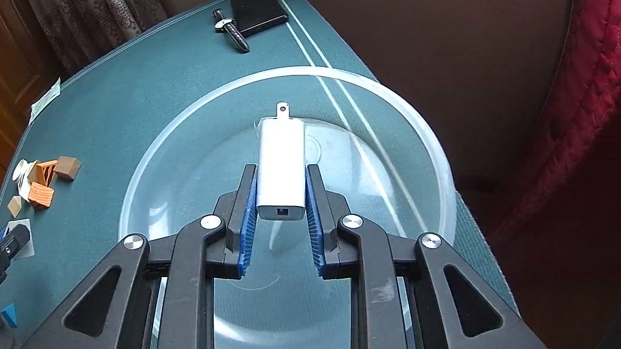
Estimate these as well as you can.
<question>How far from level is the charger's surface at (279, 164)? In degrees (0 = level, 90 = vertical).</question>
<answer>17°</answer>
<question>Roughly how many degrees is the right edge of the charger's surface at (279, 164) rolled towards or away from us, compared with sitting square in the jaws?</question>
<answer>2° towards</answer>
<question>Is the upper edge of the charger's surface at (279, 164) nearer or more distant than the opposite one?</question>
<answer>more distant</answer>
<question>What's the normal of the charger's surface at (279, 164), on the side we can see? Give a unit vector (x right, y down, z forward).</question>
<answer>x=0.06, y=-0.33, z=-0.94</answer>
